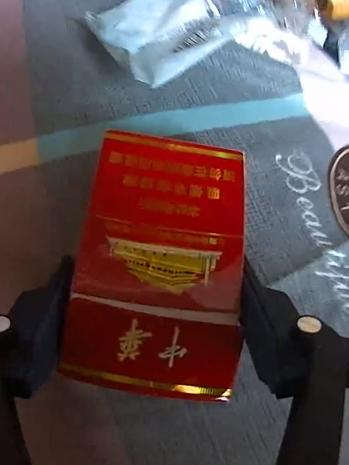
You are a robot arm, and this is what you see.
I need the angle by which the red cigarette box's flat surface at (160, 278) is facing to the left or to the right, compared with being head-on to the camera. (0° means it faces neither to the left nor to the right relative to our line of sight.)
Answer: To the right by 5°
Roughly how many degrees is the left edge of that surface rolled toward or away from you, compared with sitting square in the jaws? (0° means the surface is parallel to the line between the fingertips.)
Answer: Toward me by 3°
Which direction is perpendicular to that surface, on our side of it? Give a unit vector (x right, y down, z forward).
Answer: x=0.13, y=-0.28, z=-0.95
